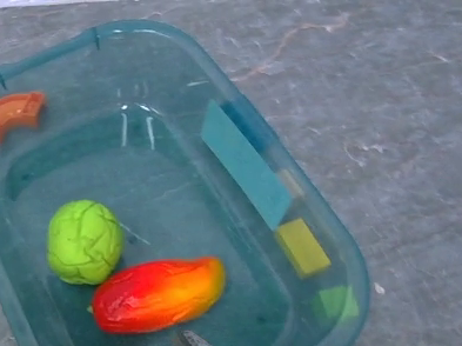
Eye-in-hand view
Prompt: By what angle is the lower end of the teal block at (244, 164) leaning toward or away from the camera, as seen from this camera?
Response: 27 degrees toward

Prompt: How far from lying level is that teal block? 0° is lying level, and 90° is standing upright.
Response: 1 degree

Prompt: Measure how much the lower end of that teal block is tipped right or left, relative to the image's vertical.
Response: 37 degrees right

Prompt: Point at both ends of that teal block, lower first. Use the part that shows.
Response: (287, 221) and (201, 108)

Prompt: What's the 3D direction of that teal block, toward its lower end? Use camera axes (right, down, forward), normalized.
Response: (0.53, 0.72, -0.45)

